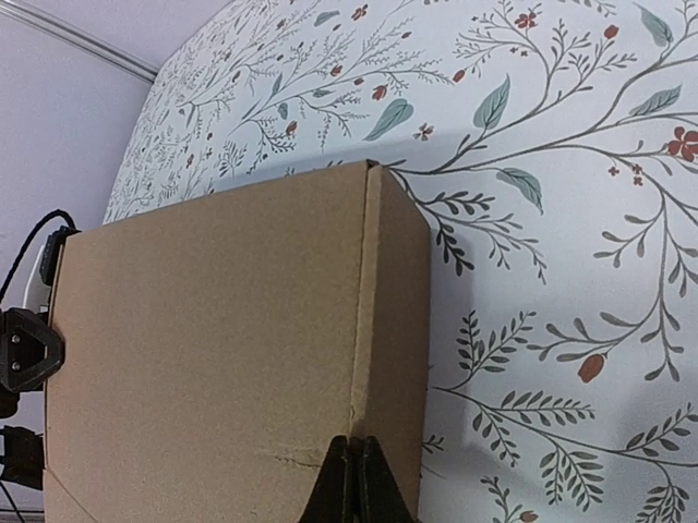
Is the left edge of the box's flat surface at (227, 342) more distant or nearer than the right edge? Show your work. Normal (right, down, forward): [-0.46, -0.24, -0.86]
Result: more distant
